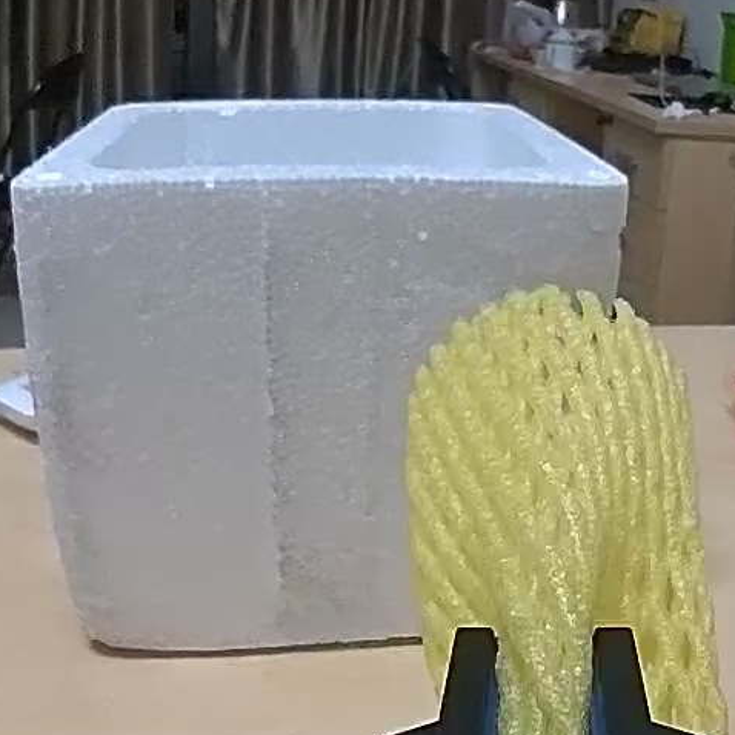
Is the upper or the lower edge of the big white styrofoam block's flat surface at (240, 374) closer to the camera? the upper edge
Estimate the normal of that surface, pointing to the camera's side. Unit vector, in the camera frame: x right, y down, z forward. [0.08, 0.40, -0.91]
